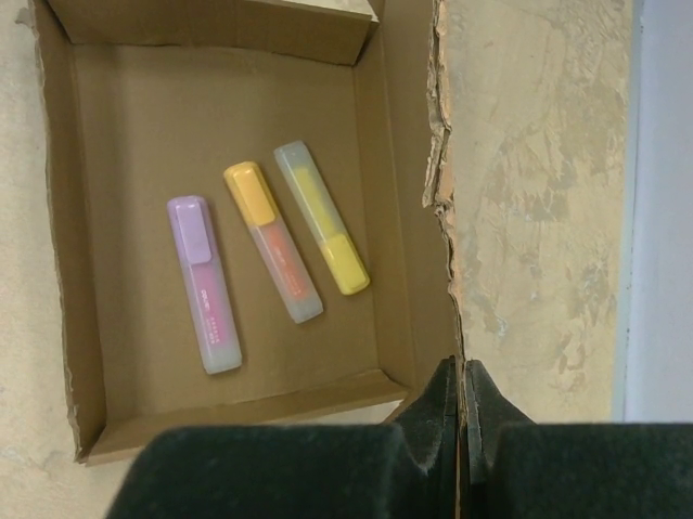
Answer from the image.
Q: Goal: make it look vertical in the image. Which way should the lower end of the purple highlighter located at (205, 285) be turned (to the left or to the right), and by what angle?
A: turn it 12 deg left
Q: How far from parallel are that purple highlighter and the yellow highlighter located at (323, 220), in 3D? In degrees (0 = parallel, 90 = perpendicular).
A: 14 deg
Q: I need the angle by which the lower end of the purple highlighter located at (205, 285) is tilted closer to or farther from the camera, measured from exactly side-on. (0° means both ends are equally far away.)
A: 1 deg closer
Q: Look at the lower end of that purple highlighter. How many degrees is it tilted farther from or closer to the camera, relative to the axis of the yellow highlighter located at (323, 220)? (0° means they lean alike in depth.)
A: 4 deg farther
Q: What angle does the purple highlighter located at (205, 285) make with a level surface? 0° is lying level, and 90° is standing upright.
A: 3 deg
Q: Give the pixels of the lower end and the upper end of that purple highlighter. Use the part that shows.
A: (224, 371) and (186, 196)
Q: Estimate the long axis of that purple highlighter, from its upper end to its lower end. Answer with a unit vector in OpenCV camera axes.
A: [0.19, 0.98, -0.02]
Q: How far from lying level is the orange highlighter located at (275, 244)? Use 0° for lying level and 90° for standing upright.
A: 3 deg
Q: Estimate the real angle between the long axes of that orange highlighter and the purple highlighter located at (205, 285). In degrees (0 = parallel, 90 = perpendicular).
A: 13 deg
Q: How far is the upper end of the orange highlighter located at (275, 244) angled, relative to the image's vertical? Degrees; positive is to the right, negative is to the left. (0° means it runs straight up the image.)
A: -25
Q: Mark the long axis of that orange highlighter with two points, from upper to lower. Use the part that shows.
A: (238, 164) and (309, 318)
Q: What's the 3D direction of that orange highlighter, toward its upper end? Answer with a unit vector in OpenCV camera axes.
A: [-0.39, -0.92, -0.04]
